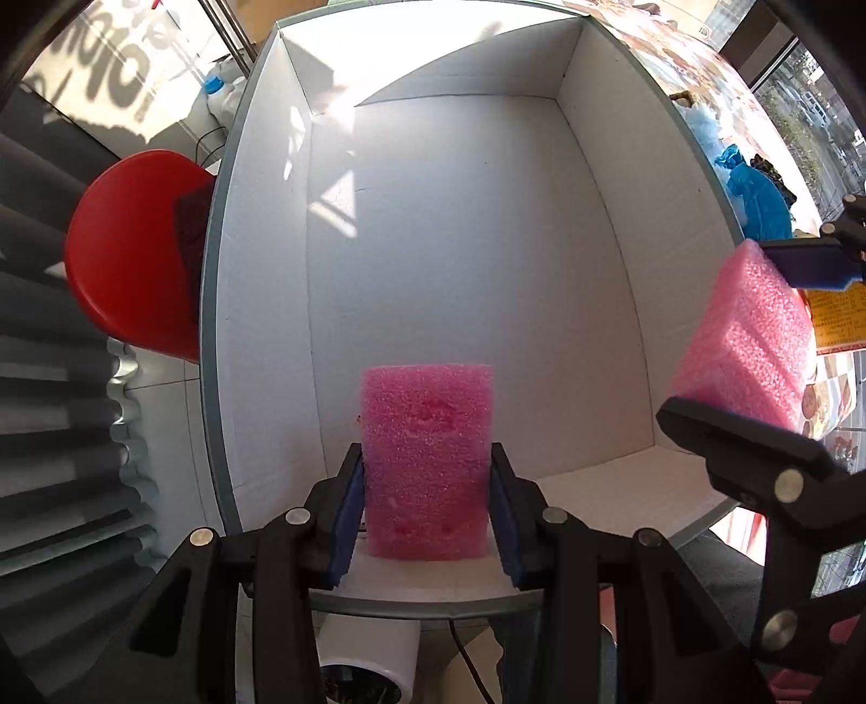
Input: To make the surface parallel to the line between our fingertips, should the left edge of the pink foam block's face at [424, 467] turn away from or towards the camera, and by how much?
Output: Turn it towards the camera by 1 degree
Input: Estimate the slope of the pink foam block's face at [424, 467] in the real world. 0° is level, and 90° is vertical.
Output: 2 degrees
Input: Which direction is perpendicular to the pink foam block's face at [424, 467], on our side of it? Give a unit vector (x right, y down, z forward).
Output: (0.01, -0.09, -1.00)
